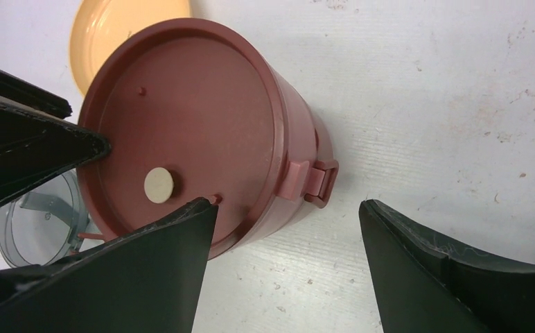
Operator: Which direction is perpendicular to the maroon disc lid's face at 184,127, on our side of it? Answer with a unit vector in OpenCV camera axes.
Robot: (-0.39, -0.06, -0.92)
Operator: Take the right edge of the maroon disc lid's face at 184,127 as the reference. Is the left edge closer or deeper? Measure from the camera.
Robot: deeper
